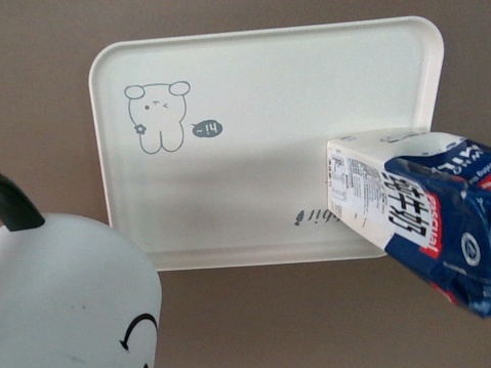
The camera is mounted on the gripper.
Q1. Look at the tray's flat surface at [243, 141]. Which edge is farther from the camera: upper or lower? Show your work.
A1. Normal (right, down, forward): x=0.17, y=0.24, z=-0.96
Result: Lower

